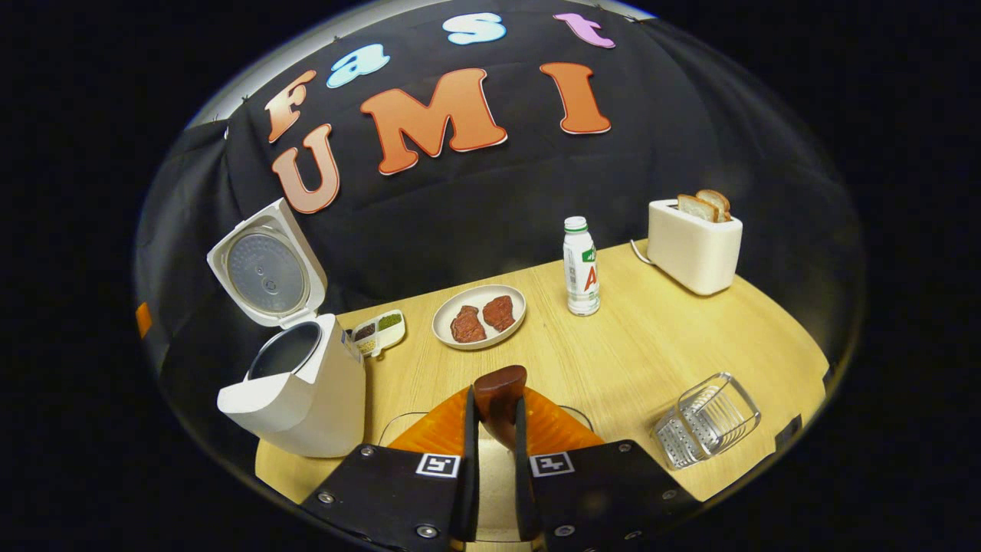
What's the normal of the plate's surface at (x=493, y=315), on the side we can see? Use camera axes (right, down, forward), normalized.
x=-0.31, y=-0.82, z=-0.49
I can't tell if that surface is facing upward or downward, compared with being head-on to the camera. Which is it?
Up.
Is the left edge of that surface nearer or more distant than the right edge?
More distant.
